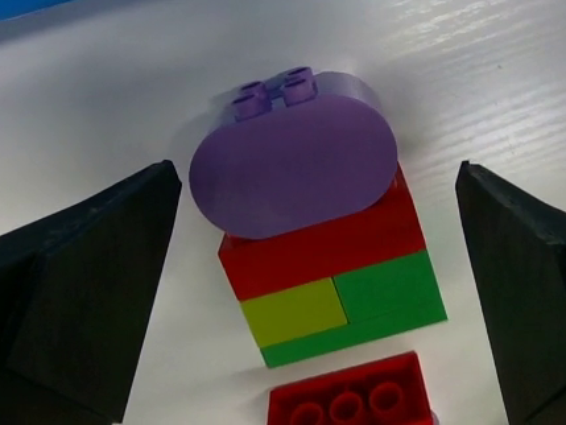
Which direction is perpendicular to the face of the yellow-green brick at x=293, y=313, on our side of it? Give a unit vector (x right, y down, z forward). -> x=-0.07, y=0.47, z=-0.88
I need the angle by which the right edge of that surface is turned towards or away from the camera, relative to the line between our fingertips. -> 1° away from the camera
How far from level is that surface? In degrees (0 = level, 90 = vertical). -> 0°
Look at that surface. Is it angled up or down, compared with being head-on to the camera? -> Down
